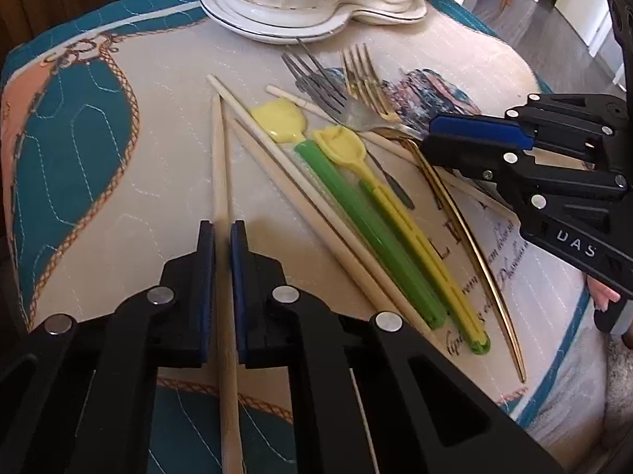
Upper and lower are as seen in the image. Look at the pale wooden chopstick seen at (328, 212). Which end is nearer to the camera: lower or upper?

The lower end

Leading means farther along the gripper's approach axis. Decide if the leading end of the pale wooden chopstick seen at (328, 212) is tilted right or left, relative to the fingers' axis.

Left

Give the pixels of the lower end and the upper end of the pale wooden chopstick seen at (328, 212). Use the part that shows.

(438, 351) and (207, 76)

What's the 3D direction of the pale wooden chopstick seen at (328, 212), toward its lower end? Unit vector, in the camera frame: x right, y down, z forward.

[0.63, 0.77, -0.12]

